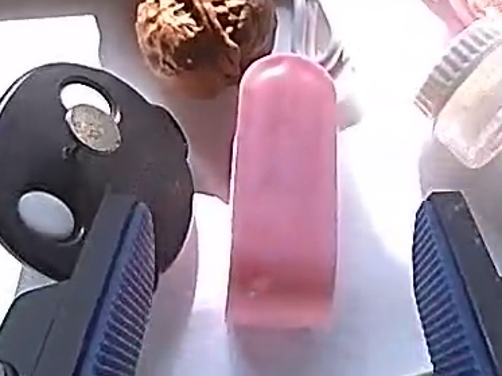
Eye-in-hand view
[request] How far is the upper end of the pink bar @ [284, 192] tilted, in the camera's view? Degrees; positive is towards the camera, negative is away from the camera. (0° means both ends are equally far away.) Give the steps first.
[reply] Ends: upper [290, 55]; lower [278, 328]
Axis, lower to upper (right, down, forward): [0.06, -0.94, 0.35]
Result: -21
